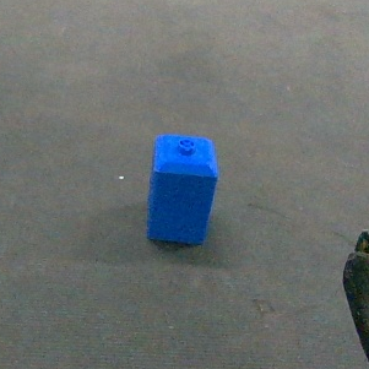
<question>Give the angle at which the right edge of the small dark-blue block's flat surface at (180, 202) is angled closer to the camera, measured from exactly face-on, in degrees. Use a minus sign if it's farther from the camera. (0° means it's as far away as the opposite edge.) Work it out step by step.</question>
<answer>Normal (right, down, forward): [0.04, 0.63, -0.78]
Result: -3</answer>
